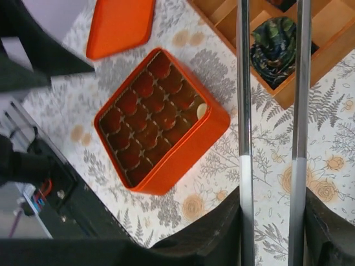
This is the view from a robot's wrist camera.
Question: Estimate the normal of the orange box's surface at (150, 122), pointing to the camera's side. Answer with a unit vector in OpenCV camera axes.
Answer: x=-0.57, y=-0.29, z=-0.77

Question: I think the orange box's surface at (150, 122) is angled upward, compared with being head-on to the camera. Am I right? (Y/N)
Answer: Y

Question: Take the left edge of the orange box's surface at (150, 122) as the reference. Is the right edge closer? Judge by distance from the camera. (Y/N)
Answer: Y

